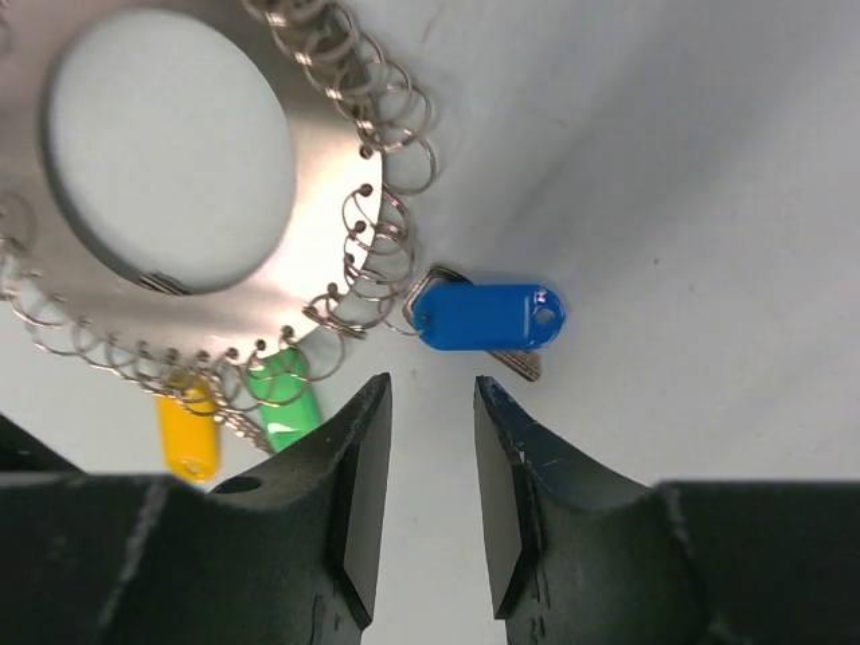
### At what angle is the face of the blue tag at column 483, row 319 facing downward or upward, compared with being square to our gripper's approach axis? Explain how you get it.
Normal (right, down, forward): [-0.15, 0.21, -0.97]
Fingers: [0.01, -0.77, 0.64]
Result: Upward by 38 deg

